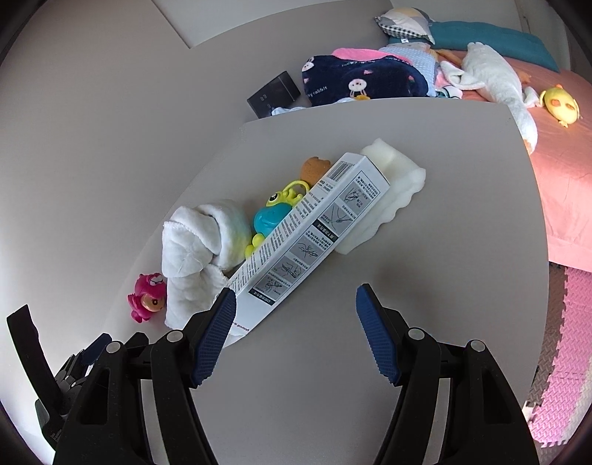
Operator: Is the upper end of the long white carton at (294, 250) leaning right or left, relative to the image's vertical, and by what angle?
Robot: 40° right
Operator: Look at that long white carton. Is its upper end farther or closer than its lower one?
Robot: closer
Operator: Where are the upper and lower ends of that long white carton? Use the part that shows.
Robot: (369, 159) and (219, 340)
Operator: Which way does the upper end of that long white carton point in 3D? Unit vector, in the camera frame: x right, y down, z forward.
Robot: x=0.62, y=-0.76, z=-0.18
